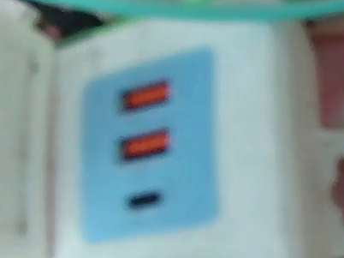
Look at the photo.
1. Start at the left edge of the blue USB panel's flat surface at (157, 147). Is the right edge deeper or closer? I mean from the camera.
closer
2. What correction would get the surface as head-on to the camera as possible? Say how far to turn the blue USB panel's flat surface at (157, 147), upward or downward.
turn it downward by 17 deg
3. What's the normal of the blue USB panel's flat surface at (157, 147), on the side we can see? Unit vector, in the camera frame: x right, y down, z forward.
(-0.45, -0.29, -0.85)
